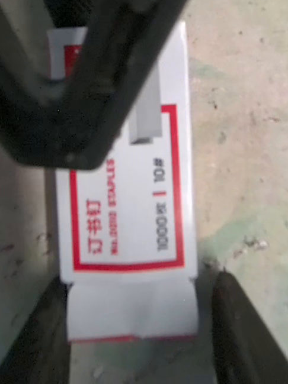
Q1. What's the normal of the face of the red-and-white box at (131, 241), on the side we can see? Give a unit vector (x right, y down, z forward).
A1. [0.06, 0.27, -0.96]

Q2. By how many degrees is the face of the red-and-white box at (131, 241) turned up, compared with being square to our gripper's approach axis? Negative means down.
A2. 28

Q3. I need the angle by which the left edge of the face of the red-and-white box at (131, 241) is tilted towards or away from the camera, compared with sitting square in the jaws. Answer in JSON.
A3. {"direction": "towards", "degrees": 3}

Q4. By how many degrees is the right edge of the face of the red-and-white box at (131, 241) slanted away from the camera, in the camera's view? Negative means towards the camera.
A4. 2

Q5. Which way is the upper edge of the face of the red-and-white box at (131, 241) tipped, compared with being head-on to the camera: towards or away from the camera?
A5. Towards

